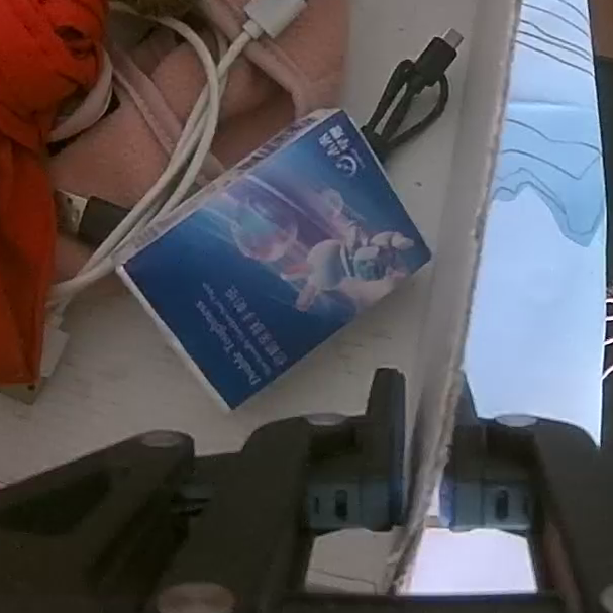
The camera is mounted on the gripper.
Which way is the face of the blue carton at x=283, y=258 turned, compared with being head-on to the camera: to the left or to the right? right
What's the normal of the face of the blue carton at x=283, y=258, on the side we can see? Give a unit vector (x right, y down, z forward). (0.23, 0.09, -0.97)
